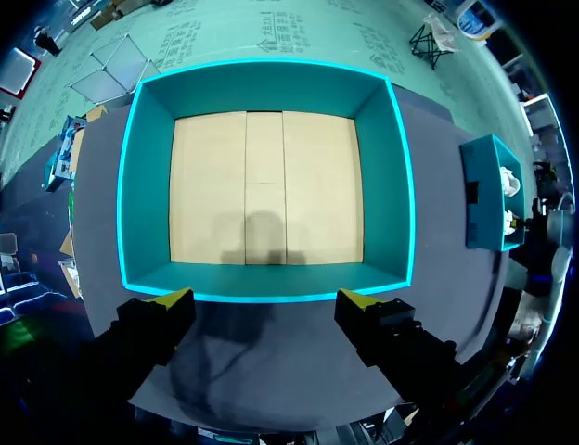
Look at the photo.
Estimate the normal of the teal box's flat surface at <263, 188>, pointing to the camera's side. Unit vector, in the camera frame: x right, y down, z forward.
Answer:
(0.11, 0.03, -0.99)
